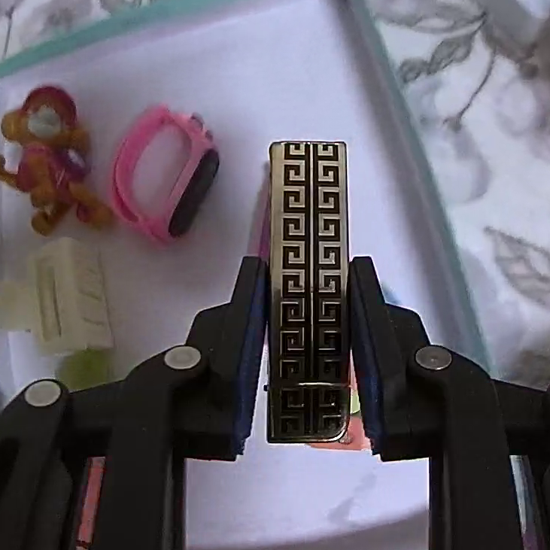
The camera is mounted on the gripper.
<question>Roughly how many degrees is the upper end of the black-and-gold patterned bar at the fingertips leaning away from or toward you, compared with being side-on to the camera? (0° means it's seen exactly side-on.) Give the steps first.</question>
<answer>Ends: upper (306, 140); lower (312, 444)
Axis, lower to upper (right, down, forward): (-0.01, -1.00, 0.04)
Result: 0°</answer>
